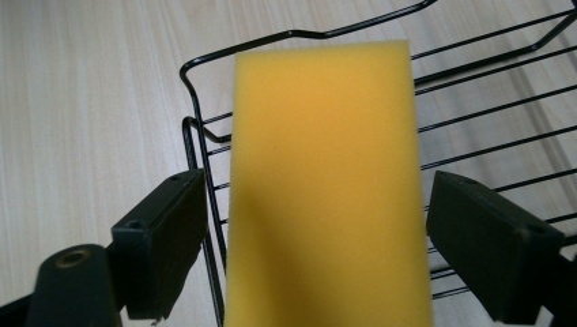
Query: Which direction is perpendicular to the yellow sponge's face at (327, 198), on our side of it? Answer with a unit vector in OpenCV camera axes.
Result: [-0.12, -0.22, -0.97]
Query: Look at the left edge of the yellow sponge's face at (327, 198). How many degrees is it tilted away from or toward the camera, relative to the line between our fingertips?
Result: Away from the camera by 7°.
